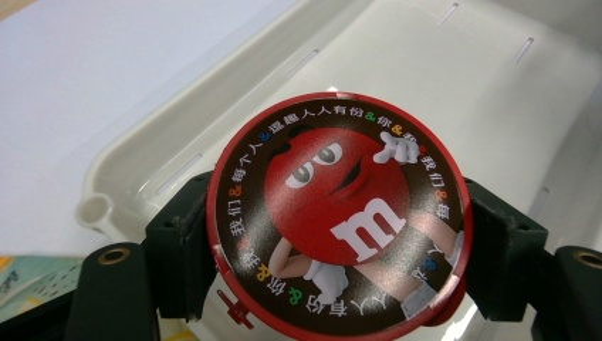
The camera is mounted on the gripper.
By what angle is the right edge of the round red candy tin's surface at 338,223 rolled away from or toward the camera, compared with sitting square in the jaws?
Away by 1°.
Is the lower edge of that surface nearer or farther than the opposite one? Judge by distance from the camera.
Nearer.
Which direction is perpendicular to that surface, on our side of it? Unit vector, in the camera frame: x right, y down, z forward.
(0.02, -0.40, -0.91)
